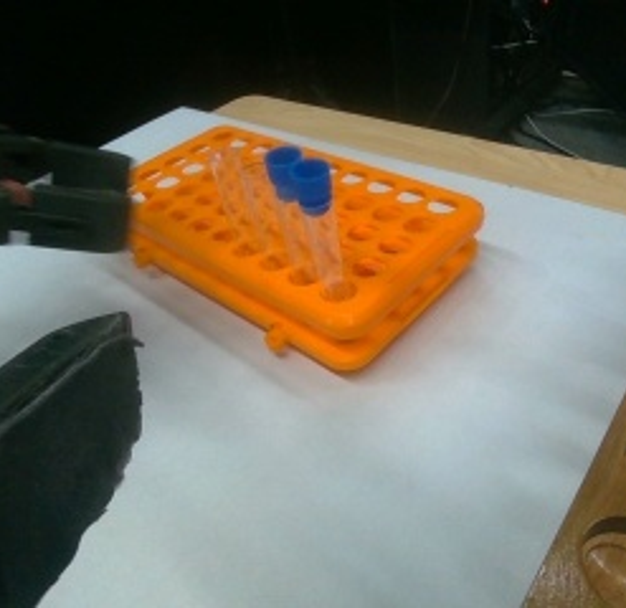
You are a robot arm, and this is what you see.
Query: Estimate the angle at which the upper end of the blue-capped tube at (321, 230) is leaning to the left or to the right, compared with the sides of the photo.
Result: 11 degrees left
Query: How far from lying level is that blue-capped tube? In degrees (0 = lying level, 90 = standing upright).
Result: 83 degrees
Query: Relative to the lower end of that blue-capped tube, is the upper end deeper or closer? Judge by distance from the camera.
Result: Closer
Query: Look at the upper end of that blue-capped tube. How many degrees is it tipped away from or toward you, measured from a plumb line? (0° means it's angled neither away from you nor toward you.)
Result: 7 degrees toward
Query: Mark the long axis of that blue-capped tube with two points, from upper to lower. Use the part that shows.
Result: (307, 159) and (335, 300)
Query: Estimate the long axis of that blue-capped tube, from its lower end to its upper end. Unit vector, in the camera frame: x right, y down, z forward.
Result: (-0.16, -0.67, -0.73)
